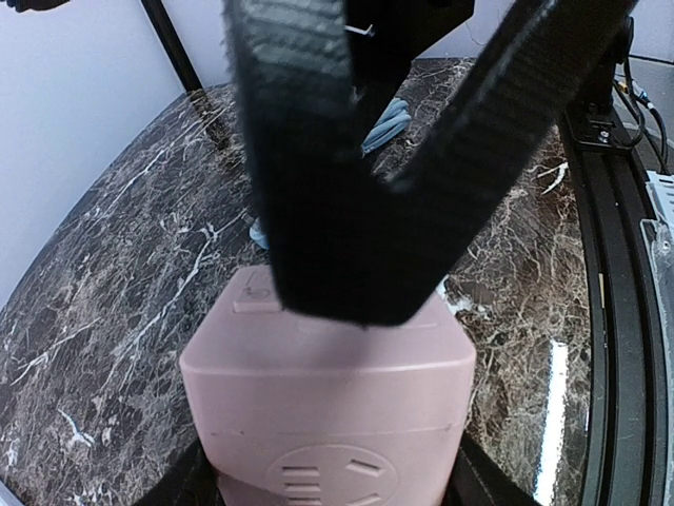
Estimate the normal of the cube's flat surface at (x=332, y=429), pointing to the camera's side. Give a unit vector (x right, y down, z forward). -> (0.00, 0.22, -0.98)
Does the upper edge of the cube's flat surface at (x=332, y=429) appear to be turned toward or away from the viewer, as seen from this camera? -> toward
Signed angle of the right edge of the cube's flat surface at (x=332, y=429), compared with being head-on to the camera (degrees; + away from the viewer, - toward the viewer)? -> -1
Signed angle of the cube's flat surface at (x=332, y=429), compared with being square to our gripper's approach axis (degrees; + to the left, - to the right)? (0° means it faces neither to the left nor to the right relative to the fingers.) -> 1
